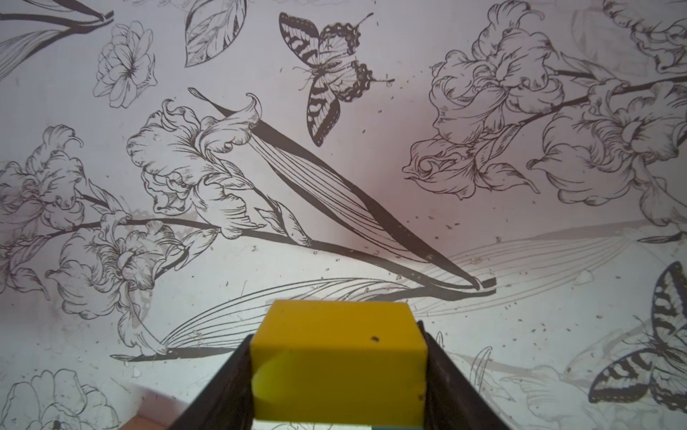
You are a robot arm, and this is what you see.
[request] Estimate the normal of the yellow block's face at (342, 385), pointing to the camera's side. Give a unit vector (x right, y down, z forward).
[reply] x=-0.04, y=0.08, z=-1.00
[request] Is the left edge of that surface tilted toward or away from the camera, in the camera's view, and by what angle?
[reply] 3 deg away
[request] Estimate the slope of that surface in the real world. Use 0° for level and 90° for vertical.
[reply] 7 deg
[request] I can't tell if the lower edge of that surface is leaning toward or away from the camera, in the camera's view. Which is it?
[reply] Away
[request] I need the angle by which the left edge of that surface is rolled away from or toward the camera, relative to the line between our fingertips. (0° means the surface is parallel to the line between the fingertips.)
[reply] 3 deg away
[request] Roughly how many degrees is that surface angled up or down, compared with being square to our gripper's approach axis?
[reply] 23 deg up
